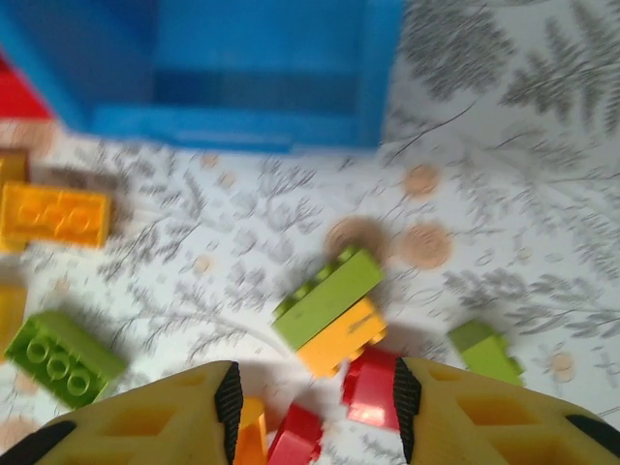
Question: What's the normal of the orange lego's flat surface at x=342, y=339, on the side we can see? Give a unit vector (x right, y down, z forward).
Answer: (-0.08, 0.07, -0.99)

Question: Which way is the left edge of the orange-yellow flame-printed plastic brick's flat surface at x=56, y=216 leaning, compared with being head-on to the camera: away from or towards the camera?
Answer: Away

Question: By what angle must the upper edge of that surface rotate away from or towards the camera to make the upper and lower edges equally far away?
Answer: Turn it away from the camera by 3 degrees

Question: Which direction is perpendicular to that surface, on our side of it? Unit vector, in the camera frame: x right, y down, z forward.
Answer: (-0.09, 0.07, -0.99)

